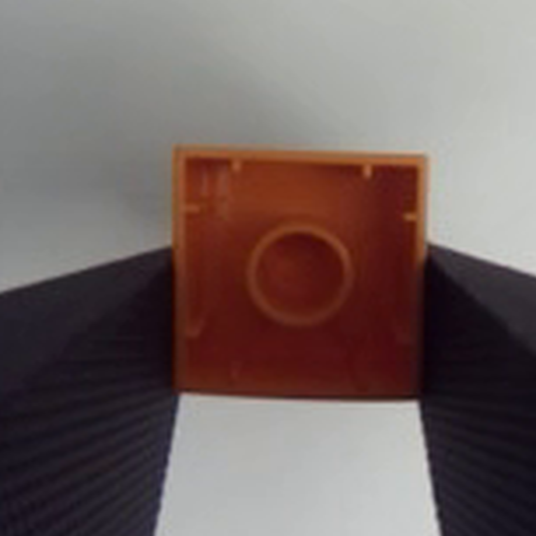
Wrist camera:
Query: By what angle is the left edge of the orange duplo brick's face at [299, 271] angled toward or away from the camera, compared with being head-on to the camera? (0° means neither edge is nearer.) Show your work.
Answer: Normal (right, down, forward): [-0.07, 0.11, -0.99]
Result: Away from the camera by 2 deg.
